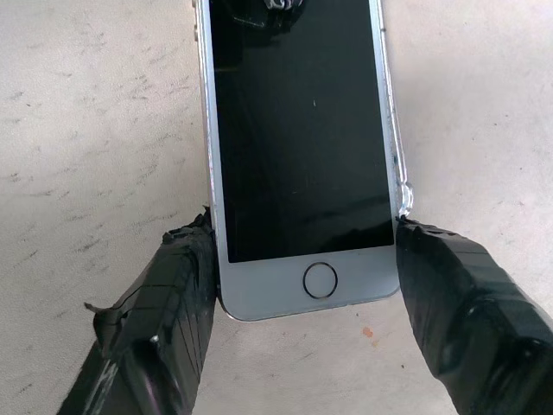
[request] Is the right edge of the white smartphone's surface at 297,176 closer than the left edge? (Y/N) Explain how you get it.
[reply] Normal (right, down, forward): (0.21, -0.07, -0.98)
Result: N
